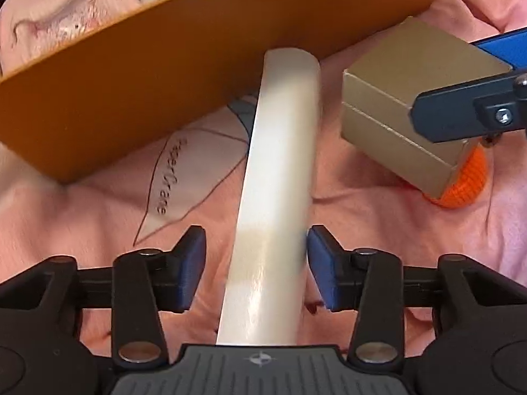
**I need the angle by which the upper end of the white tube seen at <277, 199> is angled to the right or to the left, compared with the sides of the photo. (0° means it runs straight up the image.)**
Right by 7 degrees

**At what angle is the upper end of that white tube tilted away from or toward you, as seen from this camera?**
Away by 27 degrees

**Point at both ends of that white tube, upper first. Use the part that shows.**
<295, 48> and <257, 350>

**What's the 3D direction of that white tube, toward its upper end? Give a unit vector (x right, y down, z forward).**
(0.13, -0.91, 0.40)

